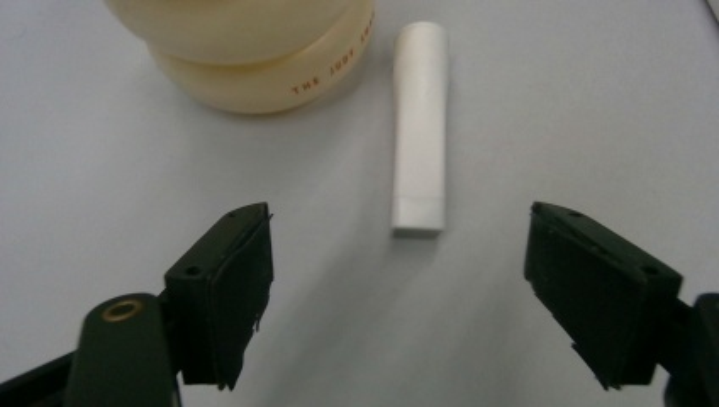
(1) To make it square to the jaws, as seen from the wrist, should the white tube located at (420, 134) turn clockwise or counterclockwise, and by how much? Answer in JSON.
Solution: {"turn": "counterclockwise", "degrees": 3}
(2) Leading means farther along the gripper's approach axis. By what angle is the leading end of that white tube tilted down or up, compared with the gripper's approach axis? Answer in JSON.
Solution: {"direction": "up", "degrees": 56}
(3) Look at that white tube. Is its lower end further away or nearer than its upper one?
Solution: nearer
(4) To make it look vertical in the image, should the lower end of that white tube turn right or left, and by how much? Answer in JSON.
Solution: {"turn": "none", "degrees": 0}
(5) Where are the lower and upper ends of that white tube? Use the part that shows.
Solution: (420, 236) and (420, 22)
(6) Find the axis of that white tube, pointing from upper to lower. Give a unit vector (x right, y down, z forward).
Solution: x=-0.05, y=0.96, z=-0.27
